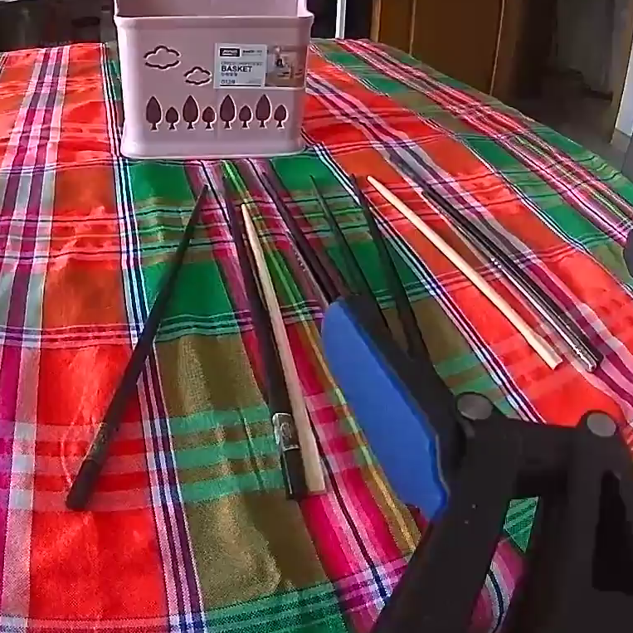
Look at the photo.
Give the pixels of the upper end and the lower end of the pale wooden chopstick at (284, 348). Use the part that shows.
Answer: (243, 202) and (319, 493)
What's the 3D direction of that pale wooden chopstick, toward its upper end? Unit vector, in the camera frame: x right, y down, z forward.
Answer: (-0.26, -0.70, 0.66)
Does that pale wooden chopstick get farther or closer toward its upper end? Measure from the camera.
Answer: farther
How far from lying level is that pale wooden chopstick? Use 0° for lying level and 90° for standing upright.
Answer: 0°
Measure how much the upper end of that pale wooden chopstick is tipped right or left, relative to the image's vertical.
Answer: 15° left
